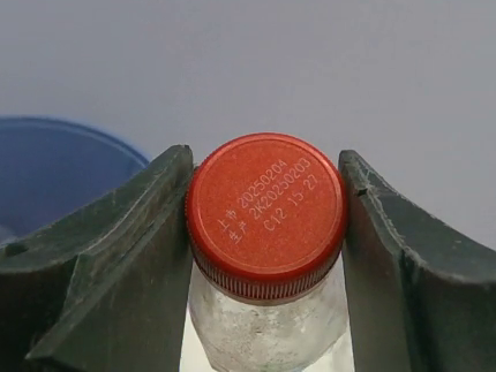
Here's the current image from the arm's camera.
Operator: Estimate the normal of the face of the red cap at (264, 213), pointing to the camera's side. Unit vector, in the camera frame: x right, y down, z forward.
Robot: [-0.04, -0.38, -0.92]
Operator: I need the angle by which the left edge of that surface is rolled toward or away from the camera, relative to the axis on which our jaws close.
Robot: 2 degrees toward the camera
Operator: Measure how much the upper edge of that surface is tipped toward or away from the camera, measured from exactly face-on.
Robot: 19 degrees away from the camera
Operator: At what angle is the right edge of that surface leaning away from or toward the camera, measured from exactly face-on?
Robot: 1 degree toward the camera
